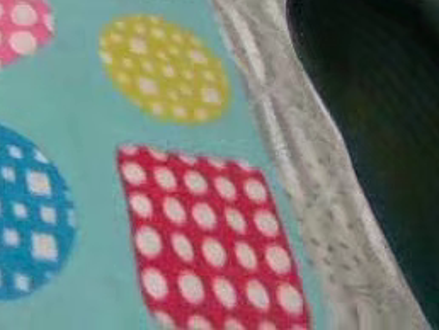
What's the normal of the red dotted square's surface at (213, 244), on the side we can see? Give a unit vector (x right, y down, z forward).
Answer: x=0.49, y=-0.57, z=-0.65
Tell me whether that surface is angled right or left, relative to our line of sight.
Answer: right
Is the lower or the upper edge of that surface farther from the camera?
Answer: upper
